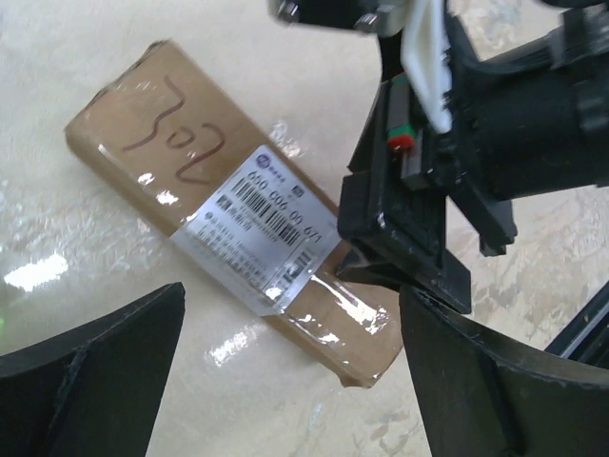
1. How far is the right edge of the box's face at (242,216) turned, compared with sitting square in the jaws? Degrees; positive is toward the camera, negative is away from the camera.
-21
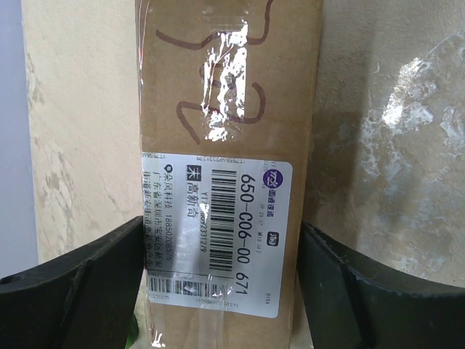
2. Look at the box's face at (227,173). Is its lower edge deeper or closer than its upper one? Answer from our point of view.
Deeper
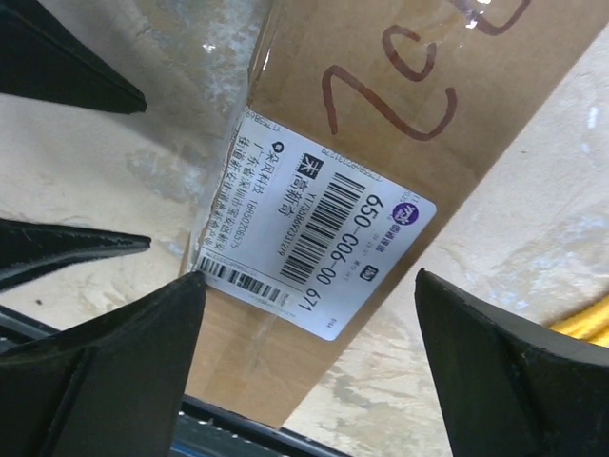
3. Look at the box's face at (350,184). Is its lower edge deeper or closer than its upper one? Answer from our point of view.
Deeper
